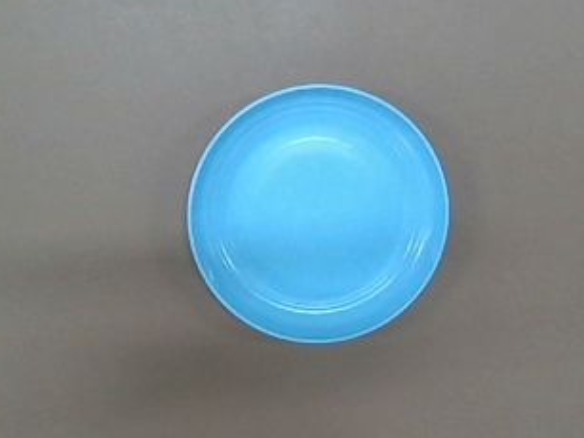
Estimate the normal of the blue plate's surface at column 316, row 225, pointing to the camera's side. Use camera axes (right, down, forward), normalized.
x=0.06, y=0.17, z=-0.98
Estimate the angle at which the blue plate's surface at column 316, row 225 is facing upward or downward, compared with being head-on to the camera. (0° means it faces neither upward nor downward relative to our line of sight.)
Downward by 11 deg.
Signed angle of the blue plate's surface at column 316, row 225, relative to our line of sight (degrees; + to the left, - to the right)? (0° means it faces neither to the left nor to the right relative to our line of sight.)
-5
